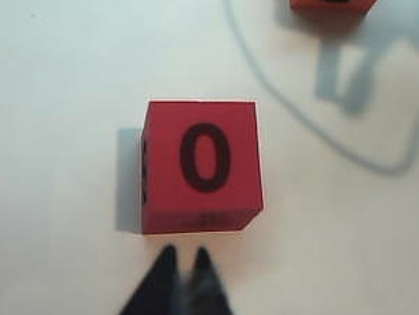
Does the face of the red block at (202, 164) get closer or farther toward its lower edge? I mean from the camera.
closer

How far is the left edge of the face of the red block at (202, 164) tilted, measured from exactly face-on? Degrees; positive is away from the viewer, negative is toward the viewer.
-7

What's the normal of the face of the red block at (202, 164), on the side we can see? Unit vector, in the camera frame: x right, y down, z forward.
(0.13, -0.27, -0.95)

